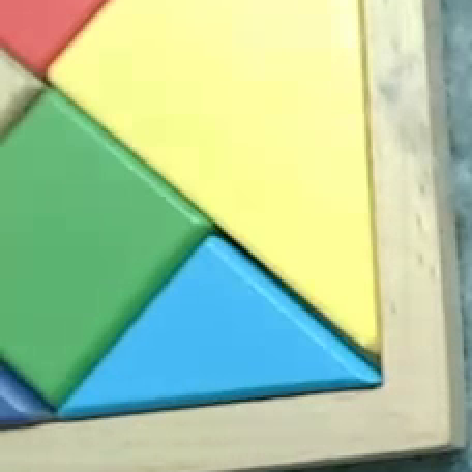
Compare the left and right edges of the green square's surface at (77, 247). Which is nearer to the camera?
the right edge
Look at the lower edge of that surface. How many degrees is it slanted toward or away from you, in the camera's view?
toward me by 16°
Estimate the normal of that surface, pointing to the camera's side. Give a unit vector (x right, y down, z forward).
(-0.45, -0.25, -0.86)
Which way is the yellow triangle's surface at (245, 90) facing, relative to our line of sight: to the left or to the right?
to the left
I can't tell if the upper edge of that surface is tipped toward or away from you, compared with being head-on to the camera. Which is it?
away from me
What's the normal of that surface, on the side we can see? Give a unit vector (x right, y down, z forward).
(-0.47, -0.26, -0.84)
